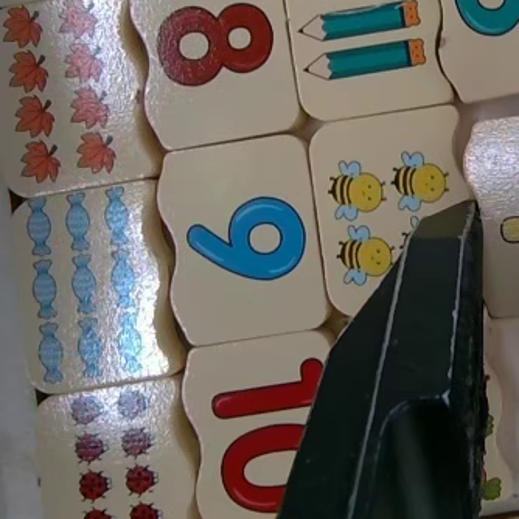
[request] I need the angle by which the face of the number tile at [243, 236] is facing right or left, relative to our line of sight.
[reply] 24° left
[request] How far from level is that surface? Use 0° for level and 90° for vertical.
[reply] 1°
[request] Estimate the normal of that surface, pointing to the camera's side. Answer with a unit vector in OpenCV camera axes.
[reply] [-0.38, 0.11, -0.92]
